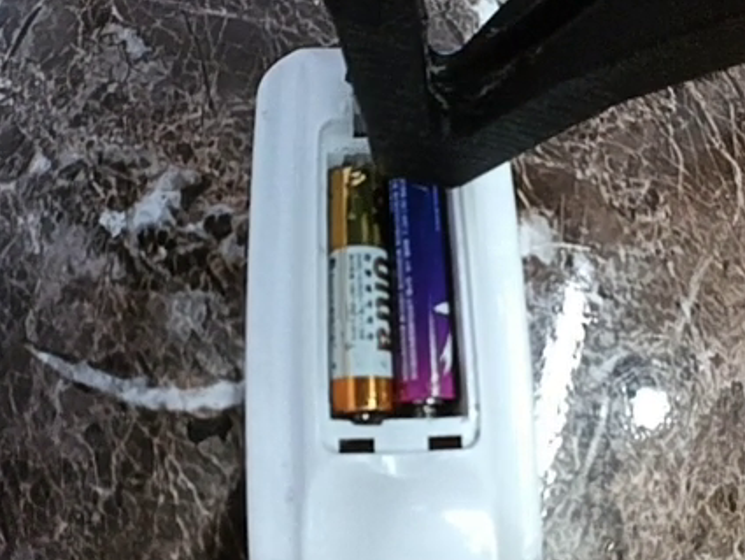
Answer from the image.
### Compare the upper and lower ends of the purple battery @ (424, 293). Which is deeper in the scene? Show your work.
Ends: upper (418, 178); lower (428, 408)
Axis, lower to upper (right, down, forward): x=-0.02, y=-0.96, z=0.27
Result: The upper end.

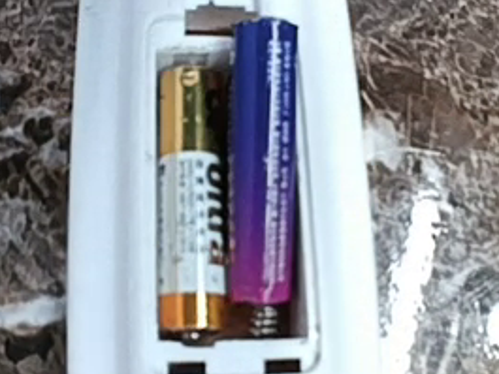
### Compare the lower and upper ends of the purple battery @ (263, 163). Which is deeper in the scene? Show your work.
Ends: upper (262, 19); lower (263, 307)
Axis, lower to upper (right, down, forward): x=0.00, y=-0.99, z=0.16
Result: The upper end.

